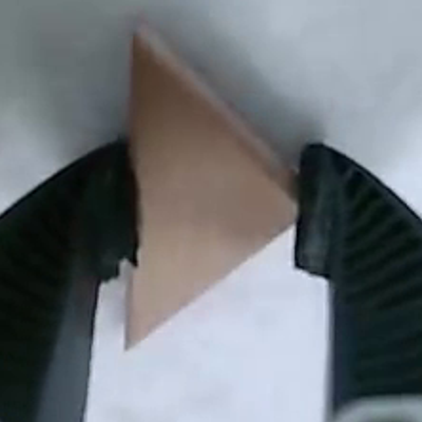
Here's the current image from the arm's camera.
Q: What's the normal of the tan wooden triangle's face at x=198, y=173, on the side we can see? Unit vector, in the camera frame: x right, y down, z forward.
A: (-0.01, 0.50, -0.87)
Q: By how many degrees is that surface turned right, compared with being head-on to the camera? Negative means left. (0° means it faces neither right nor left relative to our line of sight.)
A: -2
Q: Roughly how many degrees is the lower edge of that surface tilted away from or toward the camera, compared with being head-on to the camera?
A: 27° away from the camera
